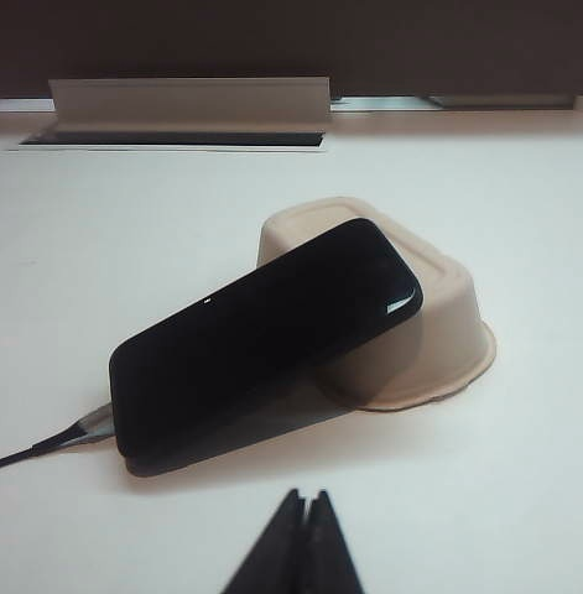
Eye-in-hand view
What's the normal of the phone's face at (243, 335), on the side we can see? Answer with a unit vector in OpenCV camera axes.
(-0.39, -0.63, -0.68)

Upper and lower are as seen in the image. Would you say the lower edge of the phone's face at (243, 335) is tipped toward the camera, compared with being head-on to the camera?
yes

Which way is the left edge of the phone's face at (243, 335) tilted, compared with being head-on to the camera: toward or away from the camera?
away

